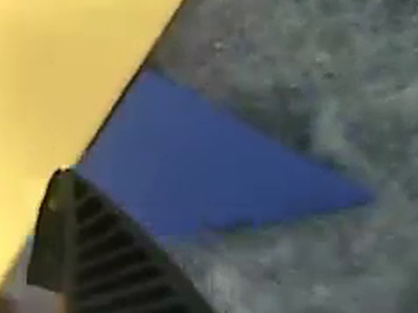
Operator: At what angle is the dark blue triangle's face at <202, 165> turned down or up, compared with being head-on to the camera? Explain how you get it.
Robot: Normal (right, down, forward): x=0.03, y=-0.07, z=-1.00
Result: 3 degrees up
